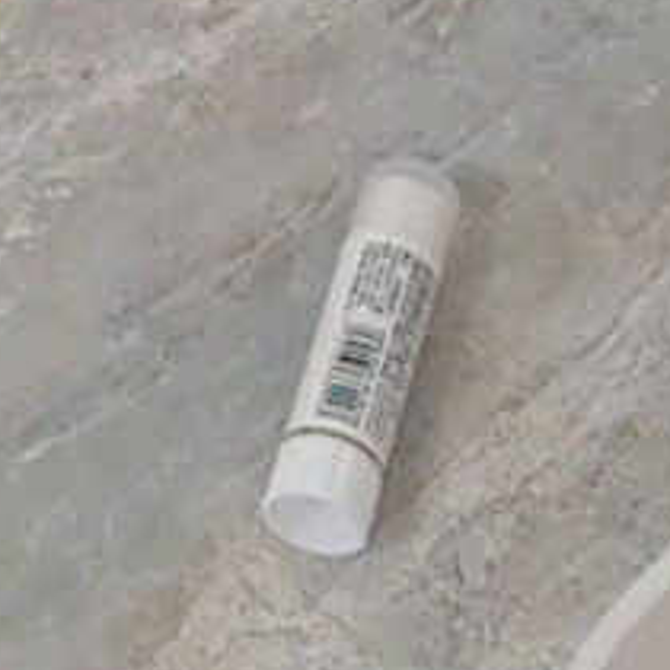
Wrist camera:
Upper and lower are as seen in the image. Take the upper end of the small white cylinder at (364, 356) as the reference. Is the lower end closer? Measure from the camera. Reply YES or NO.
YES
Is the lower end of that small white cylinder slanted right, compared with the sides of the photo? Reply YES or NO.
NO
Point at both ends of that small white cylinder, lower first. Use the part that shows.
(307, 553) and (421, 161)
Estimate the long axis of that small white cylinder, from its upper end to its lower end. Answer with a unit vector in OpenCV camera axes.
[-0.26, 0.81, -0.53]
